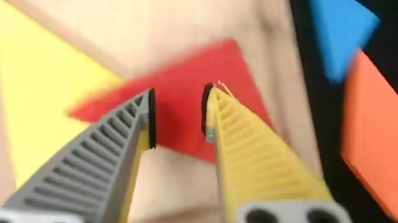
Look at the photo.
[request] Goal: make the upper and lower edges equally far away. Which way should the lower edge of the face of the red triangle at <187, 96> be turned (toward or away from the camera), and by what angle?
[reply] turn it toward the camera by 4°
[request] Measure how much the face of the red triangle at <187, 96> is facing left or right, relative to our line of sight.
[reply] right by 13°
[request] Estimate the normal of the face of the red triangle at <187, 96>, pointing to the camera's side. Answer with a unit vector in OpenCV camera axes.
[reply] x=0.25, y=0.11, z=-0.96
